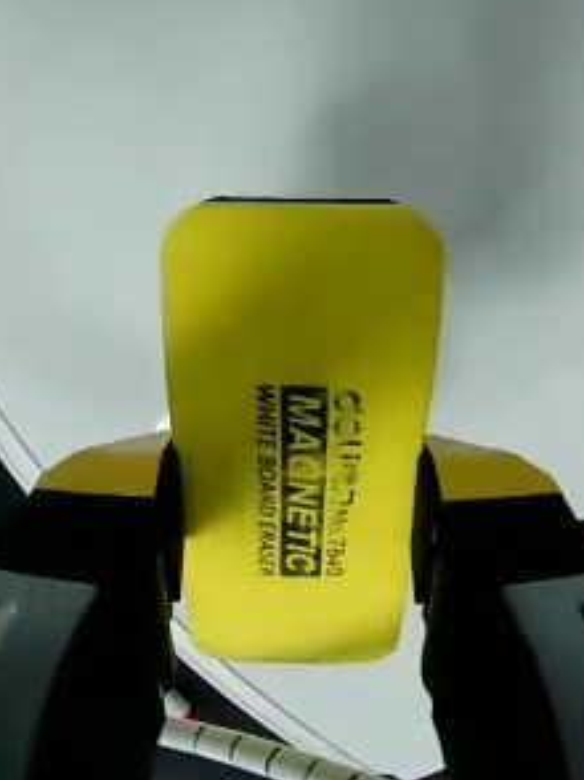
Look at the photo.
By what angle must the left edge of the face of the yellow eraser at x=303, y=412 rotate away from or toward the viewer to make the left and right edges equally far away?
0°
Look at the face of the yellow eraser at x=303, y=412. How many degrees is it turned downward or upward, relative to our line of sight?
19° down
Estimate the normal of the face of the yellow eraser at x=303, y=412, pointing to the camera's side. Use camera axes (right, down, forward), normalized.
[-0.02, 0.29, -0.96]
